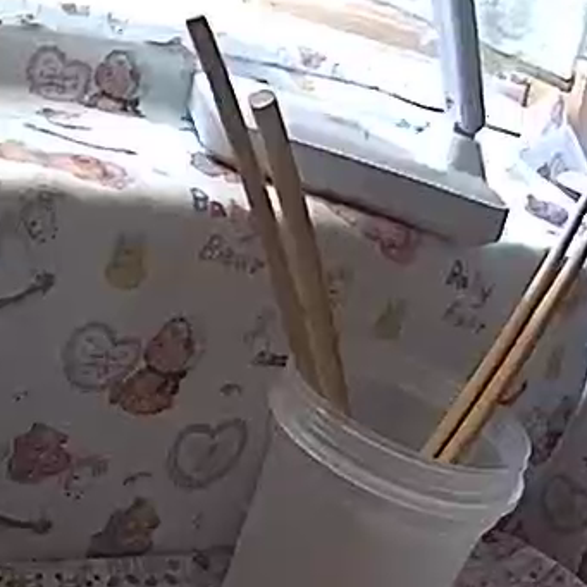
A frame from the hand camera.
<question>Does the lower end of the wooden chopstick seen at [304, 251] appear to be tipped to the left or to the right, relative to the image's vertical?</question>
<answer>Right</answer>
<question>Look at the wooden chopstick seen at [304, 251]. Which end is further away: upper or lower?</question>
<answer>Lower</answer>
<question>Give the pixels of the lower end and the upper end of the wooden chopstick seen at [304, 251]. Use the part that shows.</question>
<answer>[338, 417] and [260, 87]</answer>
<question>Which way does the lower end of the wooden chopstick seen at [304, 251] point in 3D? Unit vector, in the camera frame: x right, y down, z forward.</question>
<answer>[0.18, 0.73, 0.66]</answer>
